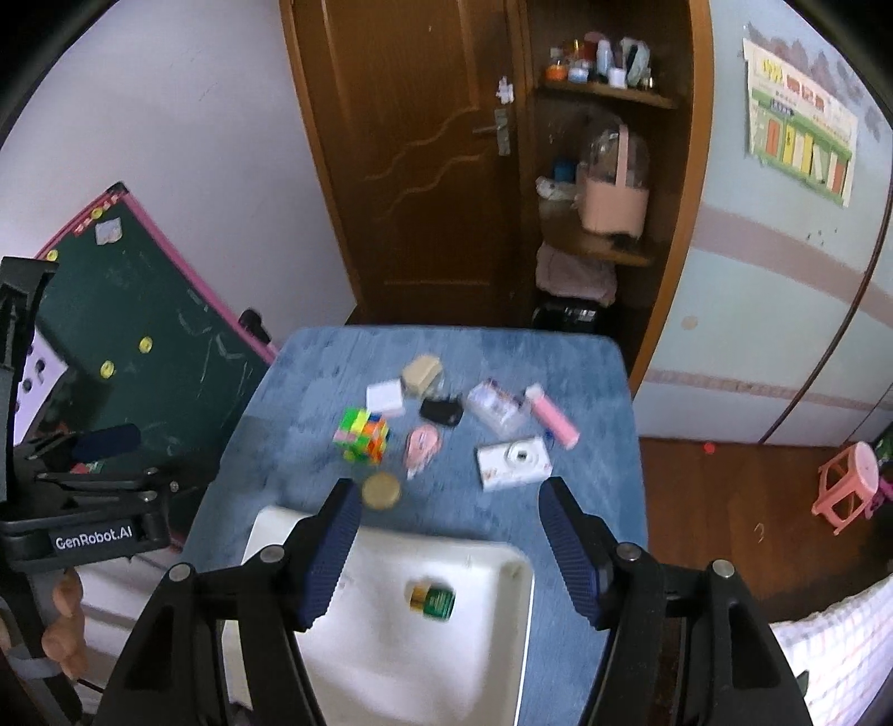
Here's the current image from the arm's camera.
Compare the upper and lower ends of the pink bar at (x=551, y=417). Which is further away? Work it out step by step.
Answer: Ends: lower (x=575, y=446); upper (x=527, y=388)
Axis, upper to lower (right, down, forward): [0.48, 0.65, -0.59]
Result: Upper.
